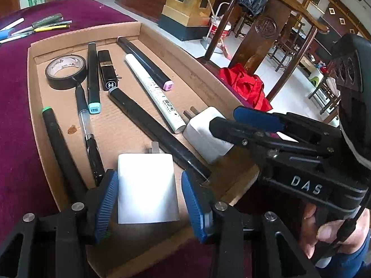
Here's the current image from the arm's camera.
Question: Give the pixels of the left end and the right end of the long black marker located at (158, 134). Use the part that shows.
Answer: (109, 90) and (207, 178)

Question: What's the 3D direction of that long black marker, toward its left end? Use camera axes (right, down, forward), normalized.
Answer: x=-0.75, y=-0.65, z=0.11

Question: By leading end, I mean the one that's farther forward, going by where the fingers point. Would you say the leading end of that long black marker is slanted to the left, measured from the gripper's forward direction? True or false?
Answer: True.

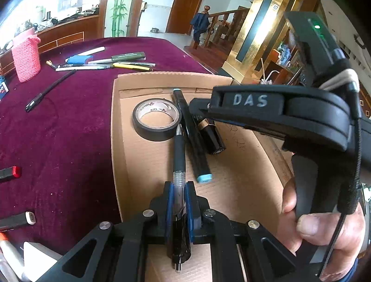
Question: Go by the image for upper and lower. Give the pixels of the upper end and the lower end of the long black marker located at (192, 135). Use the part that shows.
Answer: (177, 88) and (206, 182)

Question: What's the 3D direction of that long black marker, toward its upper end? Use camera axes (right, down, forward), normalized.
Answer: x=-0.22, y=-0.81, z=0.54

